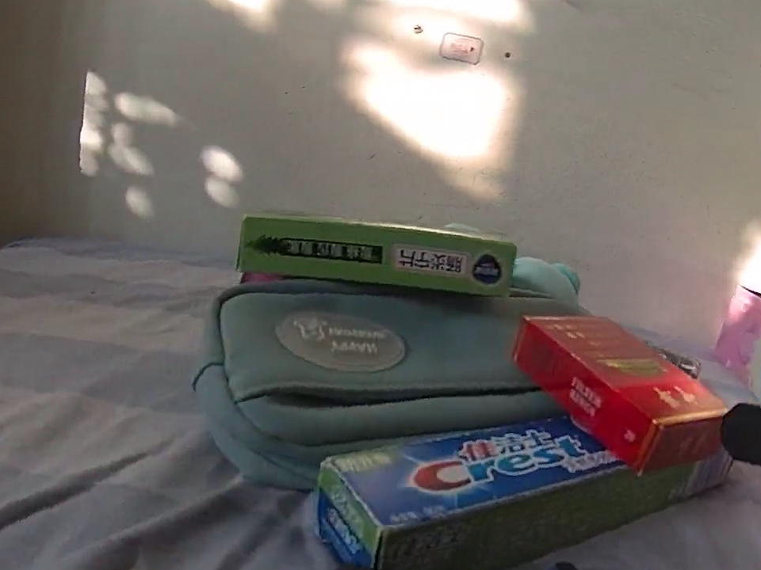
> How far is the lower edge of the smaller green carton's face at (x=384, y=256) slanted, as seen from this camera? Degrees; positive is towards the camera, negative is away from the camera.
-2
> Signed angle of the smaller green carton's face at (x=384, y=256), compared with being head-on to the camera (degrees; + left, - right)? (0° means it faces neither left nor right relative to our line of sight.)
-6
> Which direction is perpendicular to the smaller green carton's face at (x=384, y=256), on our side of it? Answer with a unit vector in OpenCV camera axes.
(0.10, 0.08, -0.99)
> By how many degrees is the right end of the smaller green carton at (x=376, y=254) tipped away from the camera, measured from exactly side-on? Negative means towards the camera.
6
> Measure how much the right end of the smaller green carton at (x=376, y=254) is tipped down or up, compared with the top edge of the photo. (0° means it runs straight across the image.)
7 degrees down
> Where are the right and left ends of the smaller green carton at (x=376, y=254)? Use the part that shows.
(x=513, y=274) and (x=239, y=240)
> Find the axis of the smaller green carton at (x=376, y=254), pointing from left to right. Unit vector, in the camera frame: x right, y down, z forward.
(0.99, 0.12, 0.11)
